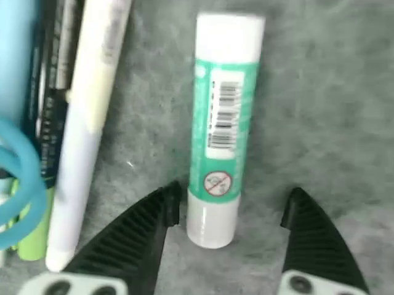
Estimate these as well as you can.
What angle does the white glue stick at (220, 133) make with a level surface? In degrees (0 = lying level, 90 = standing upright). 0 degrees
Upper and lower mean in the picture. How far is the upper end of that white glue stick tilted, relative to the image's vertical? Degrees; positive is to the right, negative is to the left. 6
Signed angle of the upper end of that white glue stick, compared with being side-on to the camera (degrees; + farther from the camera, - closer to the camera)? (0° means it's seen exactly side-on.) -24
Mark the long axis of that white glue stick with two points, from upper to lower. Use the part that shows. (233, 13) and (208, 248)
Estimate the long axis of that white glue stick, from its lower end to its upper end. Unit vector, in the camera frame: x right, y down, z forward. x=0.07, y=-0.92, z=-0.40
